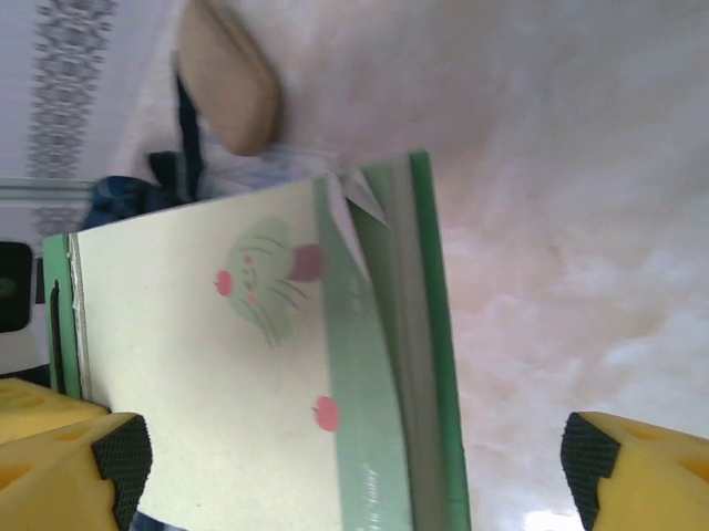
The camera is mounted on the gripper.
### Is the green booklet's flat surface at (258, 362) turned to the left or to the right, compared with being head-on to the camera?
Left.

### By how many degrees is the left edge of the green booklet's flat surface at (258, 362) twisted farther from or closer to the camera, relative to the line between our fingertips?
Farther by 32°.

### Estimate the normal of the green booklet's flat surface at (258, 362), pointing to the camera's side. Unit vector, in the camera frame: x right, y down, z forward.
[-0.53, 0.03, -0.85]

